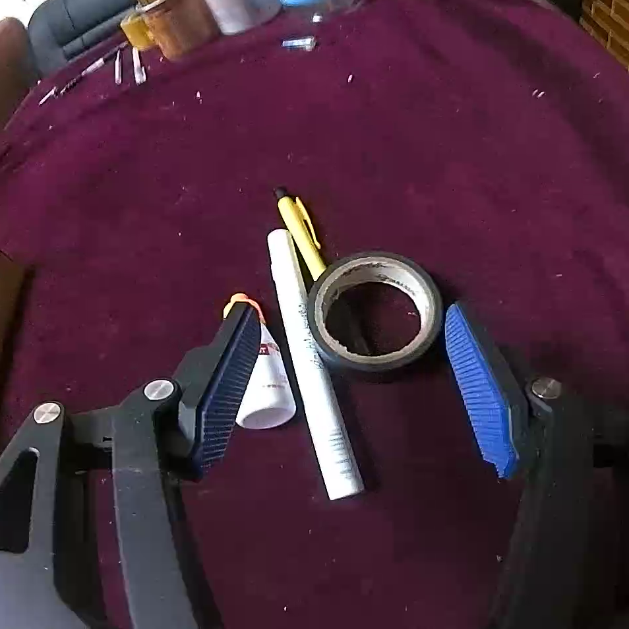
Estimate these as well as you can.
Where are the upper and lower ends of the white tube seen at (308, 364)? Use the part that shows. (275, 230) and (347, 496)
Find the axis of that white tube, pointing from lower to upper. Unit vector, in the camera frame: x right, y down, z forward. x=-0.23, y=-0.86, z=0.45
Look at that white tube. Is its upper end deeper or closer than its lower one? Deeper.
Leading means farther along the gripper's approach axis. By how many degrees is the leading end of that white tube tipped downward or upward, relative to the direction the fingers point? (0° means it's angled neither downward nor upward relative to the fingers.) 33° up.
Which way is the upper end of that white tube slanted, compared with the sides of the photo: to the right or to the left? Left.
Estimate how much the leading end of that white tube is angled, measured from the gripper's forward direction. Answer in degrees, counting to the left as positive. 19
